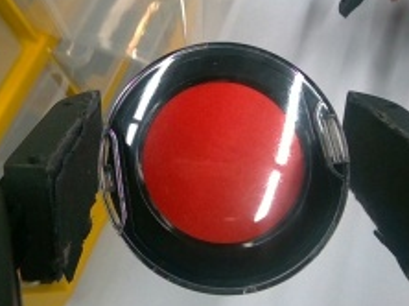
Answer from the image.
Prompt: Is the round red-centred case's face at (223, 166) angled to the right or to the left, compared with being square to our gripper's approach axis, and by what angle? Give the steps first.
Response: Normal (right, down, forward): x=0.04, y=-0.15, z=-0.99
Fingers: x=-0.04, y=-0.44, z=0.90
Result: 0 degrees

